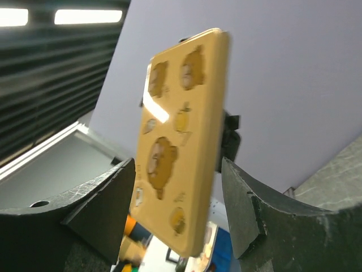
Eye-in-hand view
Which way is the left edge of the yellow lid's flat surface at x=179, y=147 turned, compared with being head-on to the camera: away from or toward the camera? away
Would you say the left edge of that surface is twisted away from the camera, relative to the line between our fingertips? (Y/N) Y
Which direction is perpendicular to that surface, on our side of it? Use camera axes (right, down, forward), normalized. [-0.79, -0.13, -0.60]
